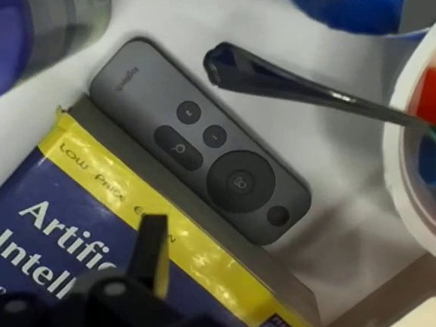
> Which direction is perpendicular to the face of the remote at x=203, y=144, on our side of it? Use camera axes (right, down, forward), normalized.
(0.01, 0.31, -0.95)
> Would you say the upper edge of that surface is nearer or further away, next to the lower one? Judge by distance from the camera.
Nearer.
